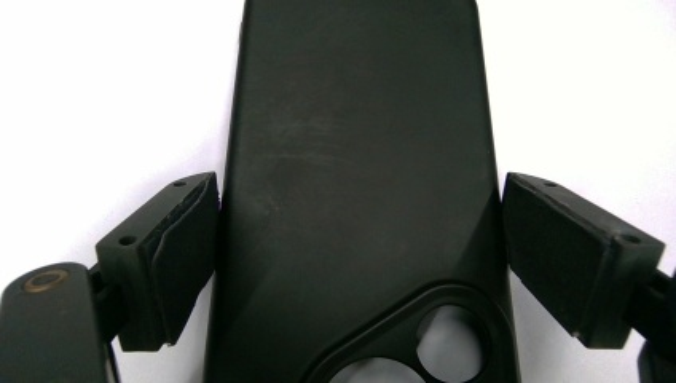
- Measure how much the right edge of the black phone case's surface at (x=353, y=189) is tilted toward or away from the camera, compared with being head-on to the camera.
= Away by 4 degrees
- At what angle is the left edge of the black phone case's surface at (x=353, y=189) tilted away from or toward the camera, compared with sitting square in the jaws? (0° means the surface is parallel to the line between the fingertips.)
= Toward by 1 degree
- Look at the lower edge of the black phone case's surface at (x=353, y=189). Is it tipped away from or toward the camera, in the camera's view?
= Toward
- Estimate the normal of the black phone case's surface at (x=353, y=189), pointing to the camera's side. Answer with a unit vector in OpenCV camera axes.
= (0.02, -0.26, -0.97)
